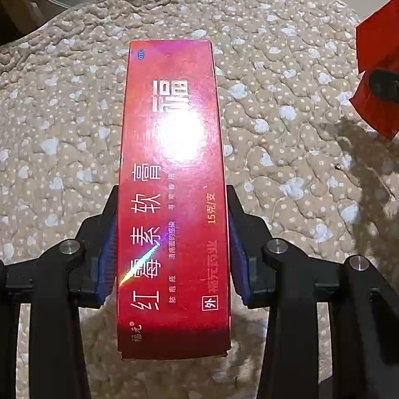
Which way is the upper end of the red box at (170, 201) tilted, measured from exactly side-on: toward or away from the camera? Away
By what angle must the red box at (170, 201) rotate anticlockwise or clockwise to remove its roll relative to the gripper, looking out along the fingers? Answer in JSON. {"turn": "clockwise", "degrees": 1}
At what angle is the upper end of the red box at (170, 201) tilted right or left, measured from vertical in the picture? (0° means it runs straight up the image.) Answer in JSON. {"direction": "none", "degrees": 0}
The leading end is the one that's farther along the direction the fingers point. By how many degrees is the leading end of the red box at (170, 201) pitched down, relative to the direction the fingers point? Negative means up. -49
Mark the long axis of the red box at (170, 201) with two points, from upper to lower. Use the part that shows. (170, 40) and (172, 360)
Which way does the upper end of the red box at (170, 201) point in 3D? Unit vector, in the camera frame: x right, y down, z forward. (-0.04, -0.99, 0.17)
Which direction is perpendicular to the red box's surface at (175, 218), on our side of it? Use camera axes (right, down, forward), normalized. (0.11, -0.17, -0.98)
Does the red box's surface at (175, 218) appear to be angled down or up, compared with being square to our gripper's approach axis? Up
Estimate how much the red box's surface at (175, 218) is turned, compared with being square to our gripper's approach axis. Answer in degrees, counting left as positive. -1
